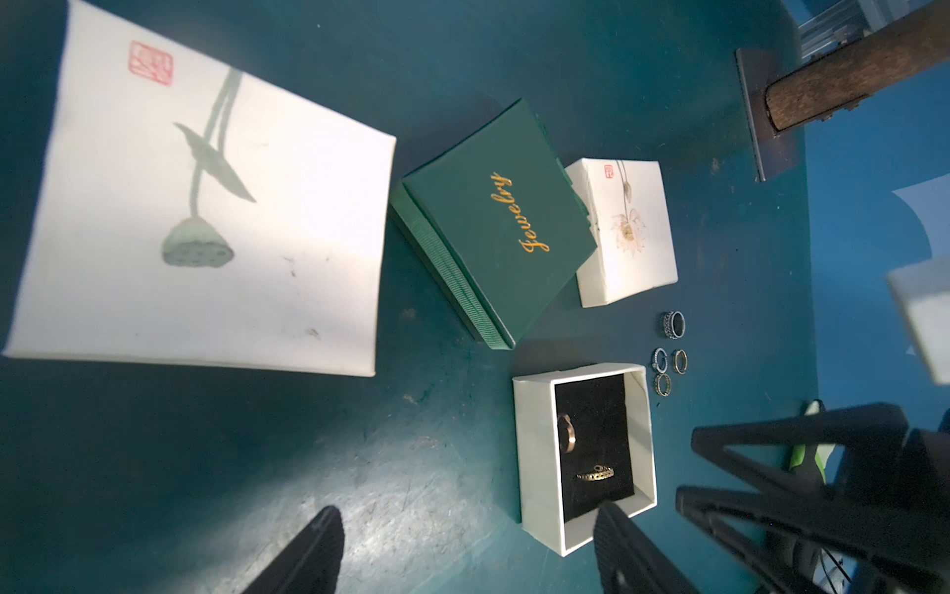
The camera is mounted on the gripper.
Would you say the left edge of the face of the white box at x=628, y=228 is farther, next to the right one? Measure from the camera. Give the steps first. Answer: Normal (right, down, forward): (0.52, -0.08, -0.85)
Result: No
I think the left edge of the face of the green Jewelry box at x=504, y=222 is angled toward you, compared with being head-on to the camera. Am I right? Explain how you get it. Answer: Normal (right, down, forward): (0.51, -0.08, -0.86)
Result: Yes
